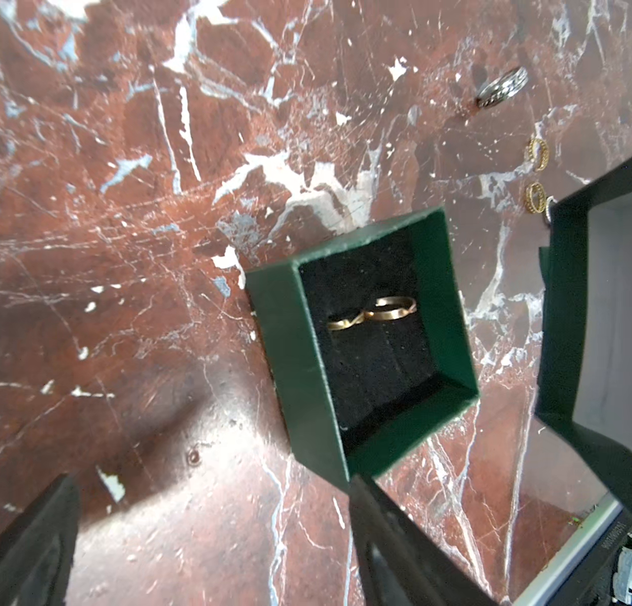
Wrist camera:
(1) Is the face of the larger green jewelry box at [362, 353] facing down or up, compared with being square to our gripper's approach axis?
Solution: Up
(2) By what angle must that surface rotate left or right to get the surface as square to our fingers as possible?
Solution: Turn it left by 24 degrees
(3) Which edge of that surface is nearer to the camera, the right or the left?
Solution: The left edge
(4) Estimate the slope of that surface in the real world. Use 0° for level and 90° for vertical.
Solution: 3 degrees
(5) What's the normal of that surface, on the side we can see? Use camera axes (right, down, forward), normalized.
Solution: x=0.61, y=-0.01, z=-0.79
